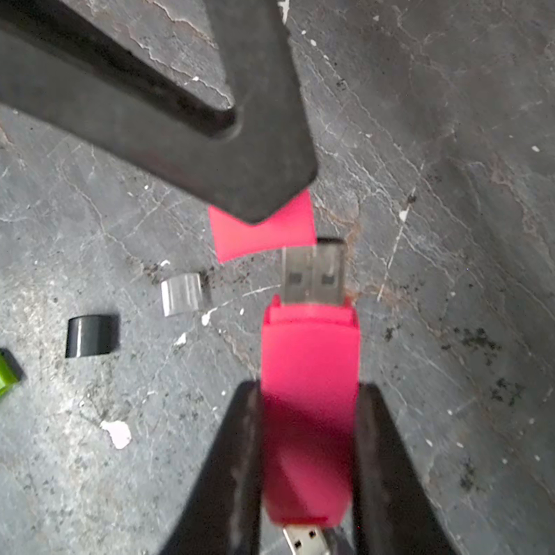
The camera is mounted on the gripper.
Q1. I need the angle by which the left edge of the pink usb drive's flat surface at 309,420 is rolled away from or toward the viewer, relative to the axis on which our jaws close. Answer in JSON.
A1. {"direction": "toward", "degrees": 1}

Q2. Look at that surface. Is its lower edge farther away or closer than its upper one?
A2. Farther away

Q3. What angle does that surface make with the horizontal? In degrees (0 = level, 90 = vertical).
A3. 22 deg

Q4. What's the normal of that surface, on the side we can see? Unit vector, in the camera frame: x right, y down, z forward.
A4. (-0.06, 0.34, -0.94)

